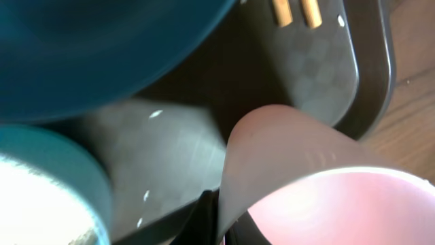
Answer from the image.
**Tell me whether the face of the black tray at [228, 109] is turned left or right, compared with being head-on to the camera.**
right

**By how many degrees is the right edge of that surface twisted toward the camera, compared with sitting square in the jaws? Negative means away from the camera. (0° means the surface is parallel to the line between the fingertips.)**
-8

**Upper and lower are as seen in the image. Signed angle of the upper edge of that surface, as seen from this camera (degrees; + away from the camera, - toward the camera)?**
-19

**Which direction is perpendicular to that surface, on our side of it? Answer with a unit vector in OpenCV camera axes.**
x=0.13, y=0.37, z=-0.92

